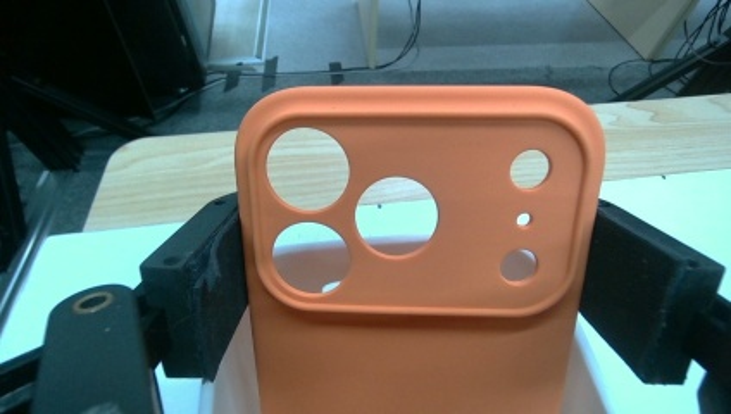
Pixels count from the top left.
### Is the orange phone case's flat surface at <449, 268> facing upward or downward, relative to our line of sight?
Downward

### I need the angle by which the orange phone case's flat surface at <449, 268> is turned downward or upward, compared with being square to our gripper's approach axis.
Upward by 3°

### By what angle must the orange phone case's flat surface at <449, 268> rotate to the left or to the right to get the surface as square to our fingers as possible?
Turn it to the right by 2°

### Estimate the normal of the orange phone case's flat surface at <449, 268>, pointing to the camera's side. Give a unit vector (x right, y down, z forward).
[-0.03, 0.26, -0.96]

